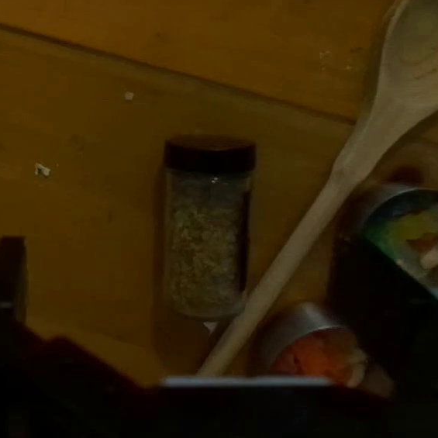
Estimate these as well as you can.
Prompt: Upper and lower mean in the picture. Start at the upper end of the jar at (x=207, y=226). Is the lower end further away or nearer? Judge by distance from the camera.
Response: further away

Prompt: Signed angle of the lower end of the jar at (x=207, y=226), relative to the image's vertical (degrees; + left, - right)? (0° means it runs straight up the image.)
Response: 4

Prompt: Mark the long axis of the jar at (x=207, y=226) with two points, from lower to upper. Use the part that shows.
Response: (x=200, y=319) and (x=213, y=136)

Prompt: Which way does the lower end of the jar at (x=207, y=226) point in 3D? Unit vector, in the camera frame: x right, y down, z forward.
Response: (-0.08, 0.95, 0.31)

